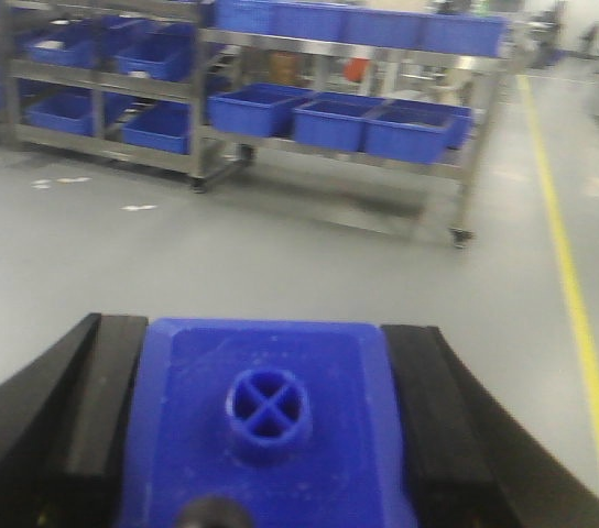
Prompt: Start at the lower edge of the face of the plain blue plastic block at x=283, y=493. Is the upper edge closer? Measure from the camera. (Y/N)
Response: N

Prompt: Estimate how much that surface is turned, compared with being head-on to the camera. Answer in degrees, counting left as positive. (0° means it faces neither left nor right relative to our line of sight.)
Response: -6

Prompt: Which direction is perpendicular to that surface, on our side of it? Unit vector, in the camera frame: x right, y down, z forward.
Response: (0.11, -0.72, -0.68)

